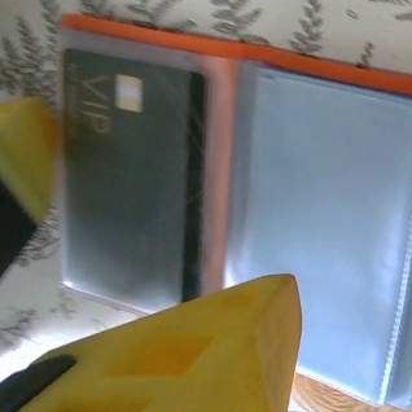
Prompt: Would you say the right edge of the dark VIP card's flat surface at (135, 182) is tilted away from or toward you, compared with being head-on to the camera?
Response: Toward.

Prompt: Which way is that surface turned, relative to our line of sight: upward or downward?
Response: Down.

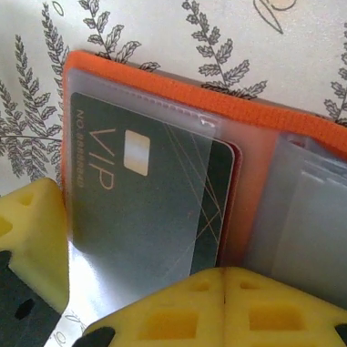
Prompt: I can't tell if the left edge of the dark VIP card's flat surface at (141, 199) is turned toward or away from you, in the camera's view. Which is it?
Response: Away.

